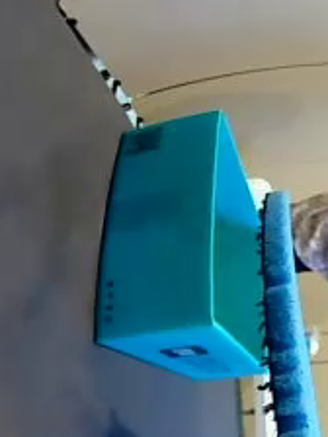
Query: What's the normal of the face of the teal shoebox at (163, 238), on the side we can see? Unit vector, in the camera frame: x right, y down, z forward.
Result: (-0.41, -0.47, -0.78)
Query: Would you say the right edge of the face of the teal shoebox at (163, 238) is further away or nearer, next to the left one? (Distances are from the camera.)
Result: nearer
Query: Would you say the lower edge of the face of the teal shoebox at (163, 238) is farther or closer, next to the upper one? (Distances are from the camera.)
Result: closer
